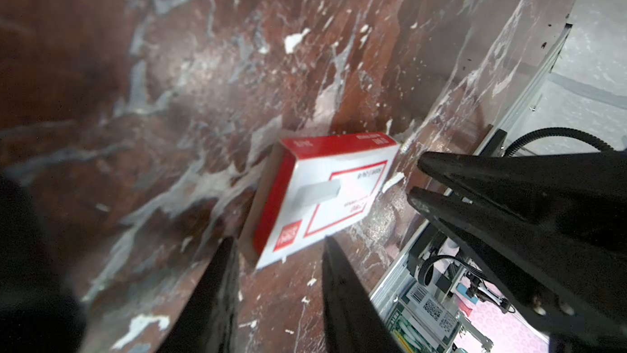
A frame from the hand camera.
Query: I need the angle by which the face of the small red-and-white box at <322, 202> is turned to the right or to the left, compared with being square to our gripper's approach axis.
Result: 37 deg right
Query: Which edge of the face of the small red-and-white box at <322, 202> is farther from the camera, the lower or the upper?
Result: lower
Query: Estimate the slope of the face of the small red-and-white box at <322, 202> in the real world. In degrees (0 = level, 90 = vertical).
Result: 2 deg
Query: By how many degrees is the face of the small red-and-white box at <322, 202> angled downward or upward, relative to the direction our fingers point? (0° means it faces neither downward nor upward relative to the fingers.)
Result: 5 deg down
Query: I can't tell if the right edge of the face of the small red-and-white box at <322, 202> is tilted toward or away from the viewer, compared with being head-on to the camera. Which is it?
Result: away
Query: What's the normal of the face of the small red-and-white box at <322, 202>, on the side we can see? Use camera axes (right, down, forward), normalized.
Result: x=0.67, y=0.58, z=-0.47
